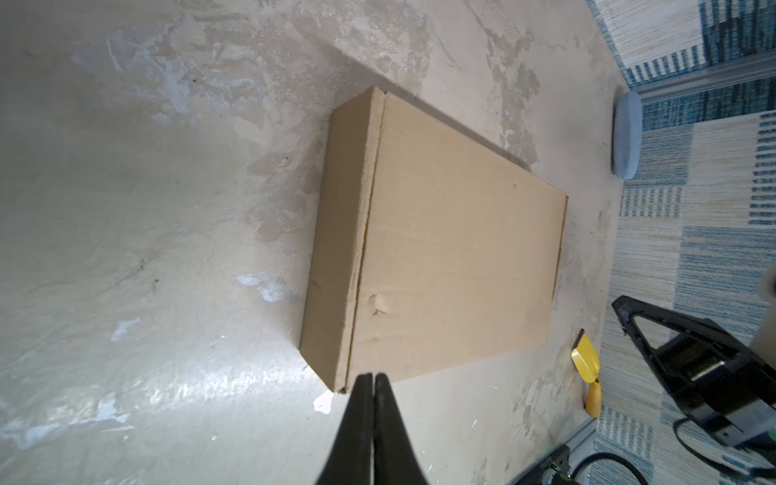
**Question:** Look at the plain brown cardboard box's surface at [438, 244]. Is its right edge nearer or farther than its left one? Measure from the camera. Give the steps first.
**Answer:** Normal (right, down, forward): x=0.63, y=0.09, z=-0.77
Result: farther

